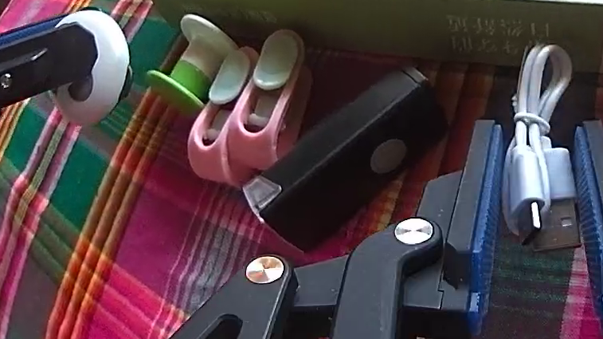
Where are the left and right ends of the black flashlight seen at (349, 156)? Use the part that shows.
(268, 229) and (432, 83)
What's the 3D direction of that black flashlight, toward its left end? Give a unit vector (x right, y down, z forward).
x=-0.75, y=0.65, z=0.08
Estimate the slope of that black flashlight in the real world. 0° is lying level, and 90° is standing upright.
1°
